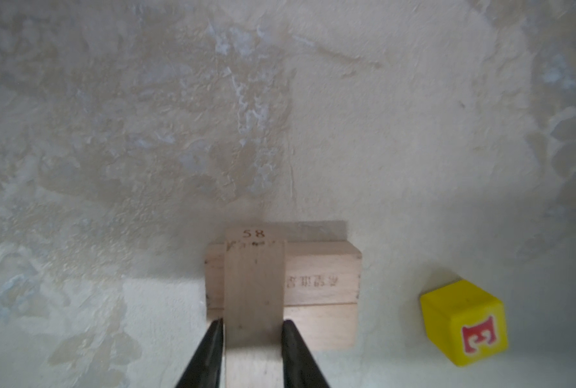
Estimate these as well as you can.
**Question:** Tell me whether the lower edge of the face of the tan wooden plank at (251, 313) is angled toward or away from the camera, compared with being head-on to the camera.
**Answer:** away from the camera

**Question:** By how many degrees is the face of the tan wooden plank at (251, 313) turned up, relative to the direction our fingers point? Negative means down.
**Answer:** 21

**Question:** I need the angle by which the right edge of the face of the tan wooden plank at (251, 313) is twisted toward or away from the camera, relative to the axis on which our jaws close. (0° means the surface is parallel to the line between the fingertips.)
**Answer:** 3 degrees away from the camera

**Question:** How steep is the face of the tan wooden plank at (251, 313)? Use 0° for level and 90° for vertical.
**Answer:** 4 degrees

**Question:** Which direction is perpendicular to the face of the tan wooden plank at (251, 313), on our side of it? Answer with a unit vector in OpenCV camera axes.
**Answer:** (0.21, 0.12, -0.97)

